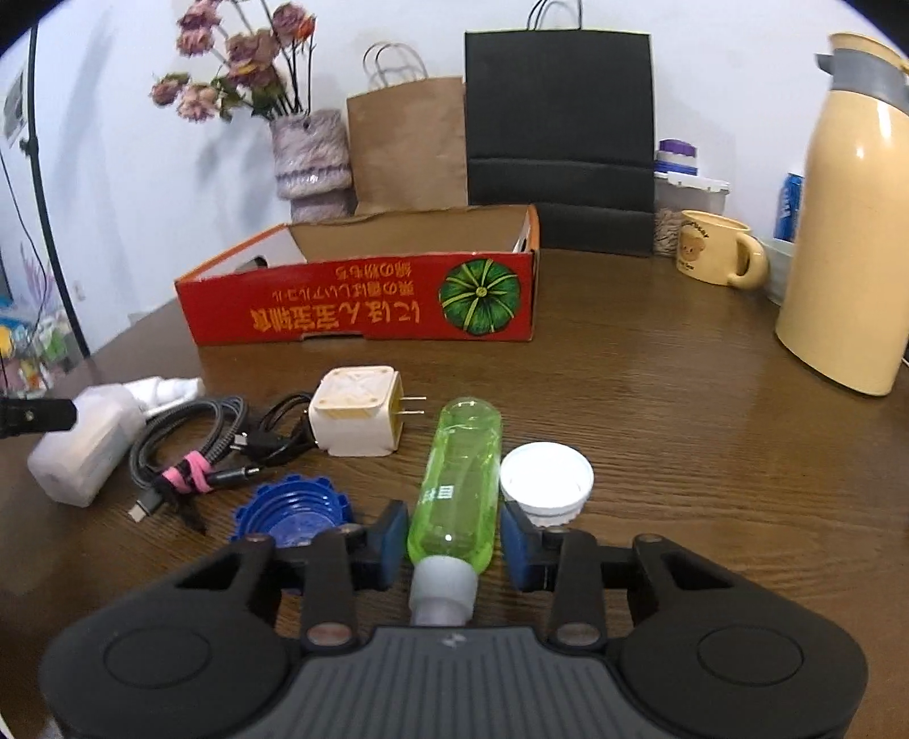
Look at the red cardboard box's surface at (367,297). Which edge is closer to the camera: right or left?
The right edge

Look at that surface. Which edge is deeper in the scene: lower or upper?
The lower edge

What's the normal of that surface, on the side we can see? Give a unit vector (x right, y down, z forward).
[-0.15, 0.55, -0.82]

